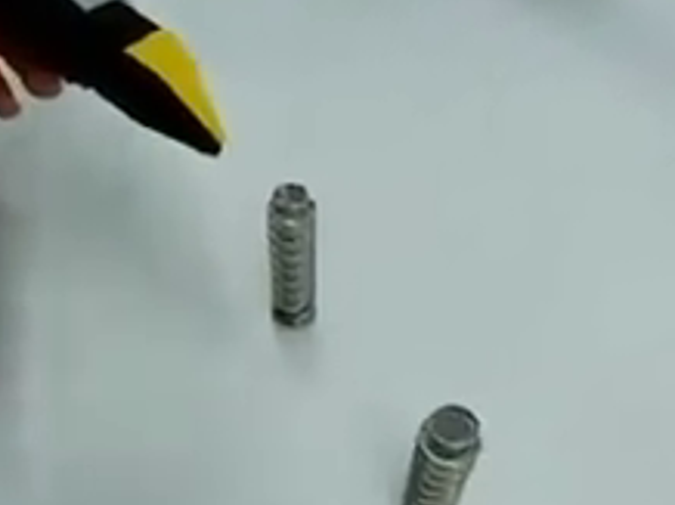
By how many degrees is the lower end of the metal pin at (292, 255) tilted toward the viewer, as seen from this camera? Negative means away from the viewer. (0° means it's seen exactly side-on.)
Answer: -47
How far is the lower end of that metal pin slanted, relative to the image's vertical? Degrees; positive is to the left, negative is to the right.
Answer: -2
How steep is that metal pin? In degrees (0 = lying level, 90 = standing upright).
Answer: 87°
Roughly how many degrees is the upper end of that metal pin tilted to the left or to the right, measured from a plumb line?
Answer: To the right by 1°
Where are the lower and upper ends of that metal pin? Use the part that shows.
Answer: (294, 326) and (290, 184)
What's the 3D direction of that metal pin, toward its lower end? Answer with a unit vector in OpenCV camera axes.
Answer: [-0.03, 0.69, 0.72]
